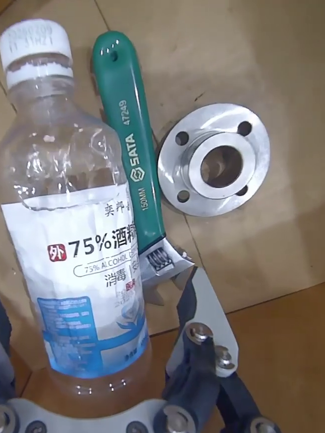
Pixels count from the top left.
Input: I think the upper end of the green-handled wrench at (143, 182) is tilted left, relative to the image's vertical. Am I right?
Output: yes
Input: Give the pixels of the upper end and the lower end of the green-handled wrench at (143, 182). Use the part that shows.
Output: (108, 32) and (169, 302)
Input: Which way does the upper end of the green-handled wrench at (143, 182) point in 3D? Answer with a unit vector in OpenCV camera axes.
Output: (-0.20, -0.95, -0.24)
